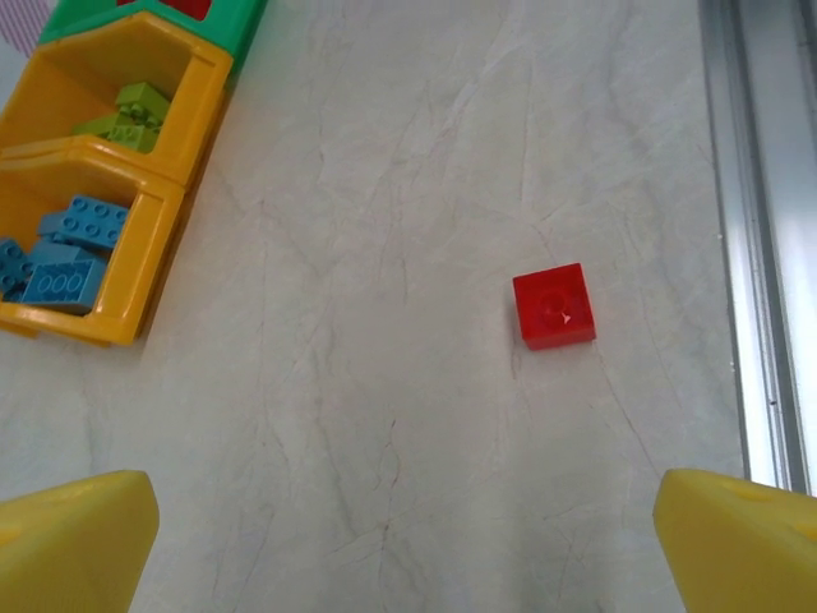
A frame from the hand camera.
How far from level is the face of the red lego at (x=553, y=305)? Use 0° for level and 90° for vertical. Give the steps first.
Normal (right, down, forward): (-0.37, -0.31, -0.88)
Up: (-0.37, -0.35, -0.86)
Result: 3°.
